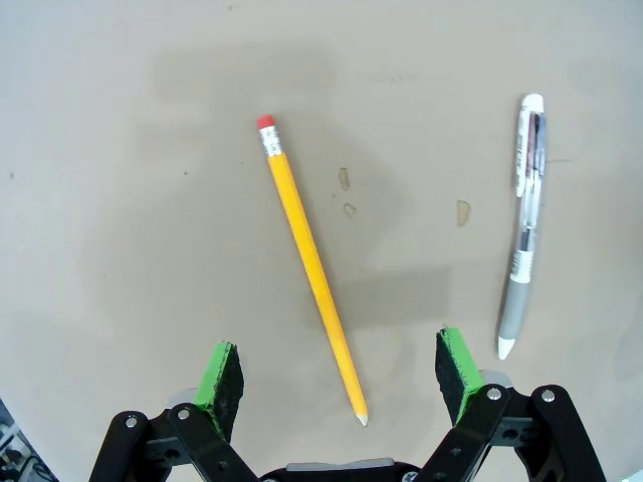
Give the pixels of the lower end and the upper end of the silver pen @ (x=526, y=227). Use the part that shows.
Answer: (x=504, y=359) and (x=530, y=93)
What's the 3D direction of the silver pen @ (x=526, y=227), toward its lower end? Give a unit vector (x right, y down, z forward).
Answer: x=0.05, y=0.95, z=0.30
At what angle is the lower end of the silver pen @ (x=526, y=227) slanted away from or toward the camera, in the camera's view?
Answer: Away by 16 degrees
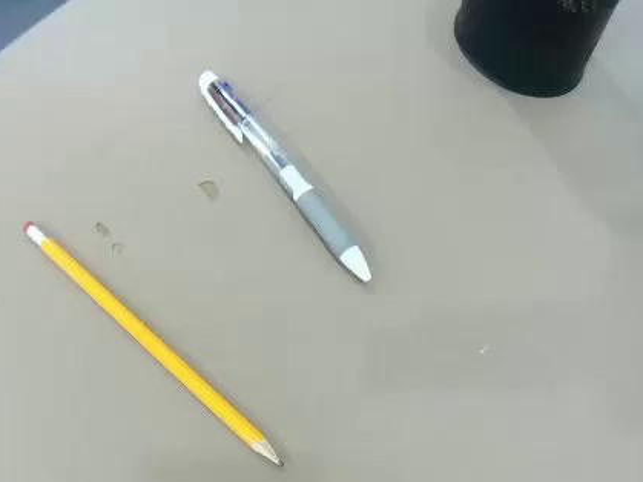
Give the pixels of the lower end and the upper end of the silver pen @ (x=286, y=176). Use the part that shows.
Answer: (x=369, y=280) and (x=199, y=75)
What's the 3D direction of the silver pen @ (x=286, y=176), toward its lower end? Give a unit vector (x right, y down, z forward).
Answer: x=0.58, y=0.76, z=-0.30
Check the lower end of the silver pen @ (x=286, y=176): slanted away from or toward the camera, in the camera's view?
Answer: Toward
